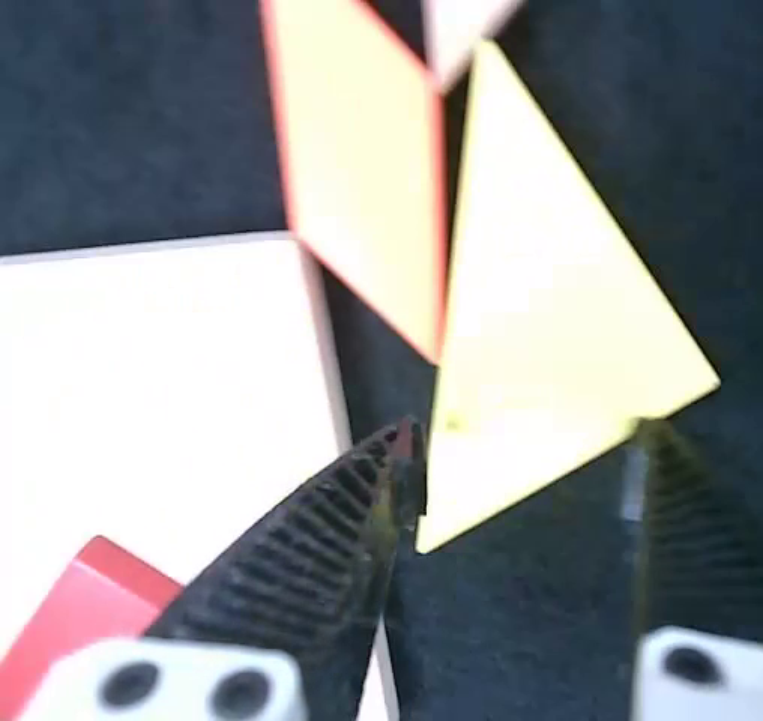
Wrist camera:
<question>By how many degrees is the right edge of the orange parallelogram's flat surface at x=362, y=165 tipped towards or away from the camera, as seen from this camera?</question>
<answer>18° towards</answer>
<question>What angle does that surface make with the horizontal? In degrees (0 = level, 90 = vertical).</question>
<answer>4°</answer>
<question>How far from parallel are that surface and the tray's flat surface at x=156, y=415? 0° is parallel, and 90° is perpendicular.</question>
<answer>3°</answer>
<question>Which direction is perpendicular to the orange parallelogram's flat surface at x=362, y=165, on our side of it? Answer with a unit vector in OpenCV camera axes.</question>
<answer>[-0.28, 0.38, -0.88]</answer>
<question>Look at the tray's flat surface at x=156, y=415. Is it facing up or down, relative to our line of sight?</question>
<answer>down</answer>
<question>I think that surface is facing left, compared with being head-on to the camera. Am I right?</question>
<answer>yes</answer>
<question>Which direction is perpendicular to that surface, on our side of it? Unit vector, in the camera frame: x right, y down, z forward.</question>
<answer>[-0.22, 0.40, -0.89]</answer>
